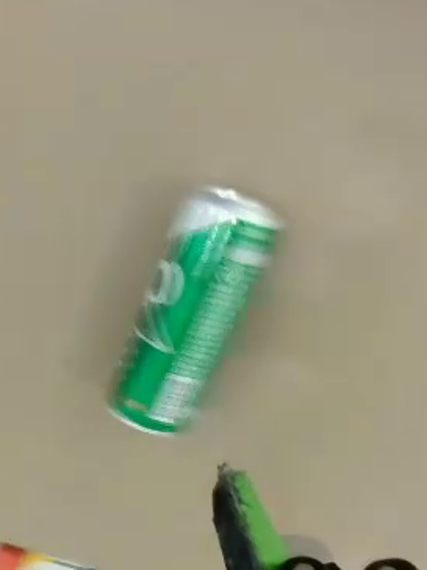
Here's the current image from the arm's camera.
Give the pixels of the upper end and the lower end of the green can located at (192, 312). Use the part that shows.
(239, 192) and (141, 430)
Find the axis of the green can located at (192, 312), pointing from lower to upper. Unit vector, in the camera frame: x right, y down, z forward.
x=0.38, y=-0.91, z=-0.18
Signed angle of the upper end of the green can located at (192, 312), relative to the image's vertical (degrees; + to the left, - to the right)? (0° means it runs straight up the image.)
-22
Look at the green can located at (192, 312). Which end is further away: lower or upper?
lower
